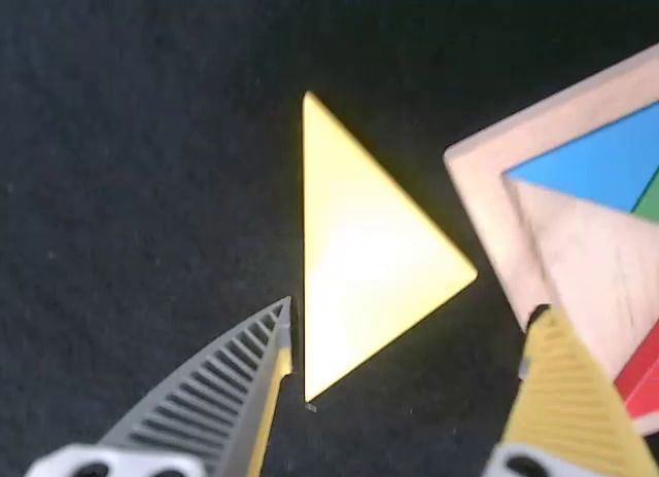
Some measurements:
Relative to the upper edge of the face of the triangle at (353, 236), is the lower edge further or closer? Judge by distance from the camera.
Further
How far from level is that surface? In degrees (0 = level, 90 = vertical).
3 degrees
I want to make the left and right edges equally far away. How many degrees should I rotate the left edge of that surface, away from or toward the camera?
Turn it 3 degrees away from the camera
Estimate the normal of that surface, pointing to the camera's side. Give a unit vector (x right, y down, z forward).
(0.00, 0.37, -0.93)
